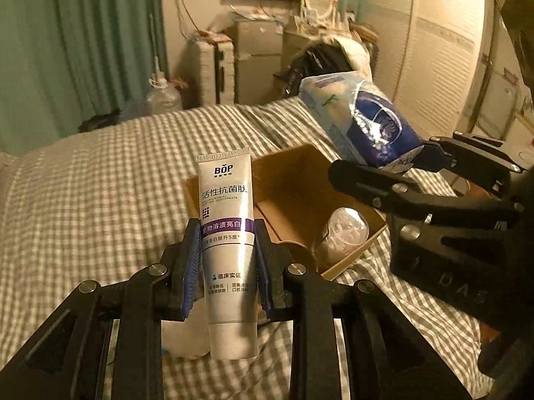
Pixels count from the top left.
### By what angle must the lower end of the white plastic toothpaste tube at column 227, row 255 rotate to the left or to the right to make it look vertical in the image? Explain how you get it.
Ends: lower column 236, row 359; upper column 219, row 149
Result: turn it left by 5°

